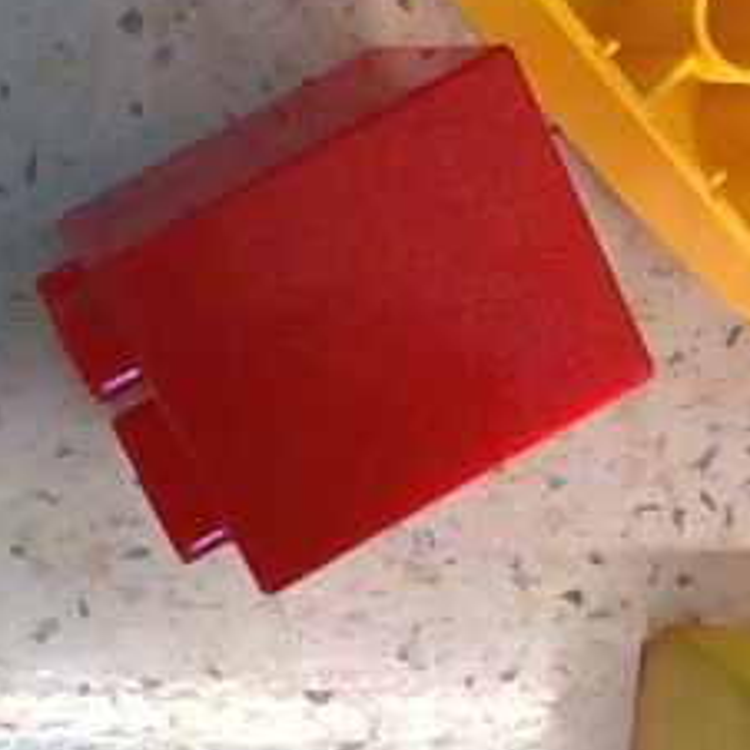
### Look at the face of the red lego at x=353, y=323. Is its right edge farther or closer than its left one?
farther

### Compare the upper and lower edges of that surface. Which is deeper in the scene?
lower

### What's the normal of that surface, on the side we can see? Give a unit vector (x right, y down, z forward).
x=0.24, y=0.28, z=-0.93

